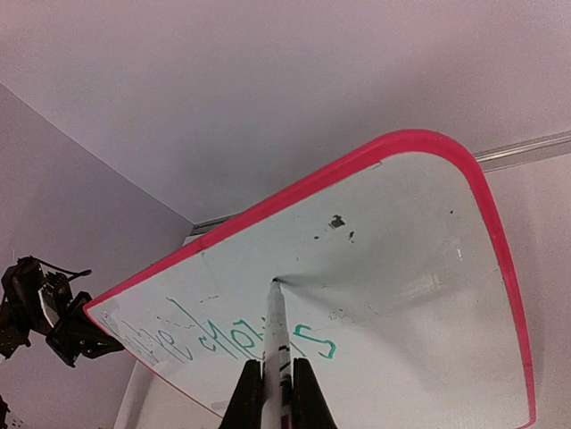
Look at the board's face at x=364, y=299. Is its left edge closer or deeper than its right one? deeper
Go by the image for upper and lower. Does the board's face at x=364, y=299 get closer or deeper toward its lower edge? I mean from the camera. deeper
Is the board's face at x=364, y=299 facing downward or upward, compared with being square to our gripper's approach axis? downward
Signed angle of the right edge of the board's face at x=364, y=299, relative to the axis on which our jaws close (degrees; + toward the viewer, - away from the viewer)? 20
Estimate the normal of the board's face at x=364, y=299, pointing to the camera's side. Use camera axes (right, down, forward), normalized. x=-0.32, y=0.58, z=-0.75
